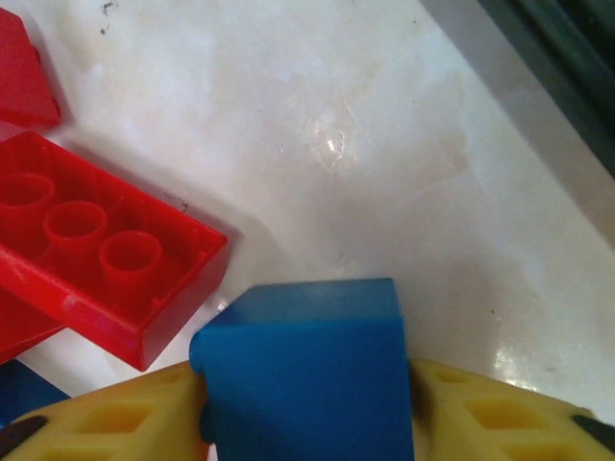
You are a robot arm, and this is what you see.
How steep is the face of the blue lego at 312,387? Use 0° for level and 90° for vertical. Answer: 5°
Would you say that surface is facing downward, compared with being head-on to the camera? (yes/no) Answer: yes
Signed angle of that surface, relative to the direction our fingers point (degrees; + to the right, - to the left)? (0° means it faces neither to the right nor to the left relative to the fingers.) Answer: -7
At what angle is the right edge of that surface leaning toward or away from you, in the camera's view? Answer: toward by 6°
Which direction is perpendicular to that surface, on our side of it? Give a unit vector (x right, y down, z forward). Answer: (-0.11, 0.11, -0.99)
